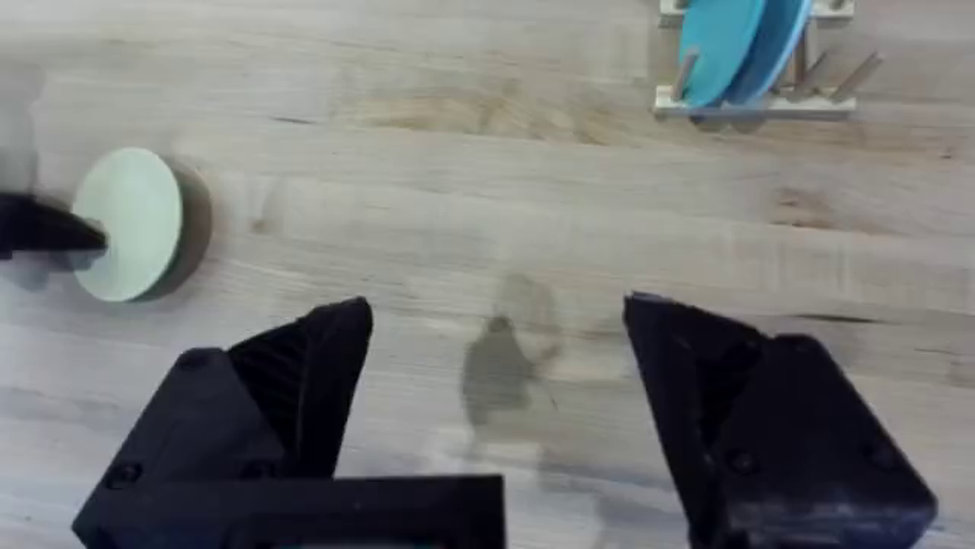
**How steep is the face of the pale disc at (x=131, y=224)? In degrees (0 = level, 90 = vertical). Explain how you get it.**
Normal (right, down, forward): [-0.30, -0.13, -0.95]
Up: [-0.13, -0.13, -0.98]
Result: 10°

